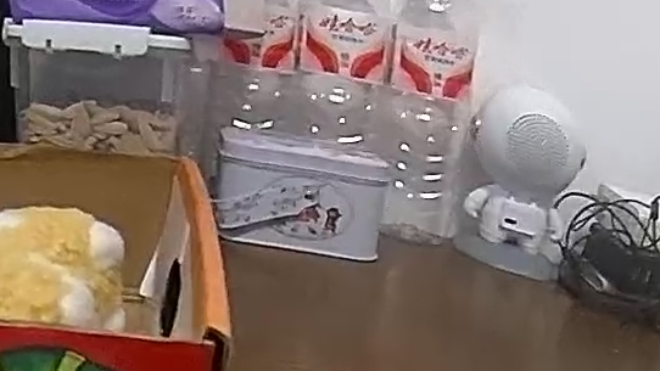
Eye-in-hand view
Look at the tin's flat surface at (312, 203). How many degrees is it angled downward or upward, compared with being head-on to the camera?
downward by 9°
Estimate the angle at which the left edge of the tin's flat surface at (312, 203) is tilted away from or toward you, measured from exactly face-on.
toward me by 12°
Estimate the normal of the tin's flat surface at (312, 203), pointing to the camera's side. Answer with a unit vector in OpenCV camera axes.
x=0.22, y=0.14, z=-0.96
